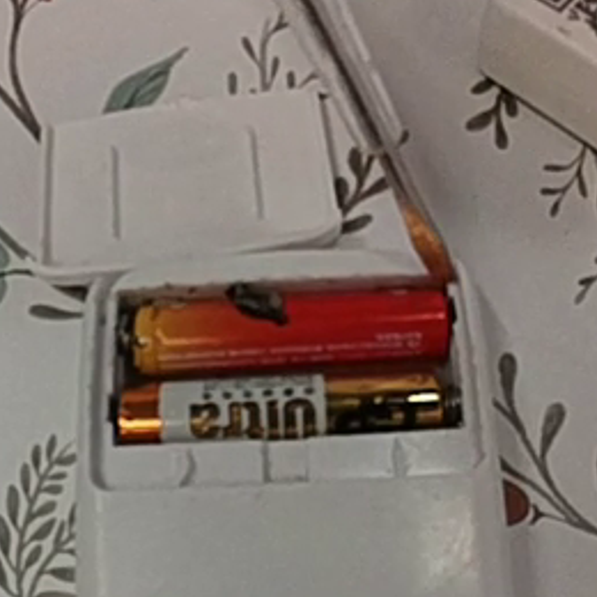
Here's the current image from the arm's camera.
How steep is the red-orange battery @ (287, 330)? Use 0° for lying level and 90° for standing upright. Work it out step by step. Ends: left (123, 344); right (451, 318)
Axis, right to left (right, down, forward): (-1.00, 0.08, 0.00)
Up: (-0.04, -0.42, -0.91)
Result: 0°.
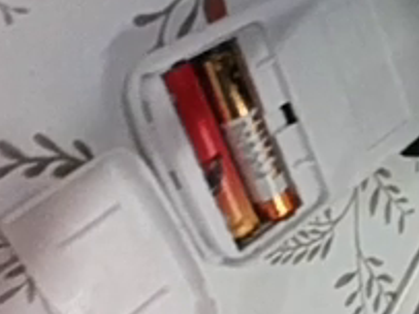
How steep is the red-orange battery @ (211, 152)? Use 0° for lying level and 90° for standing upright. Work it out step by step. Ends: upper (176, 66); lower (249, 237)
Axis, lower to upper (right, down, forward): (-0.40, -0.90, -0.19)
Up: (0.49, 0.04, -0.87)
Result: 4°.
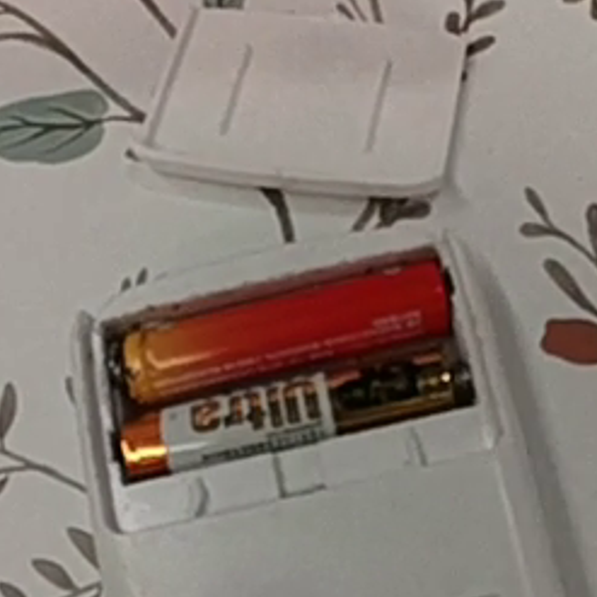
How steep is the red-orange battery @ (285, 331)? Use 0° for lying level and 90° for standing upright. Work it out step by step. Ends: right (447, 292); left (123, 373)
Axis, left to right (right, down, forward): (0.97, -0.24, -0.06)
Up: (-0.12, -0.37, -0.92)
Result: 1°.
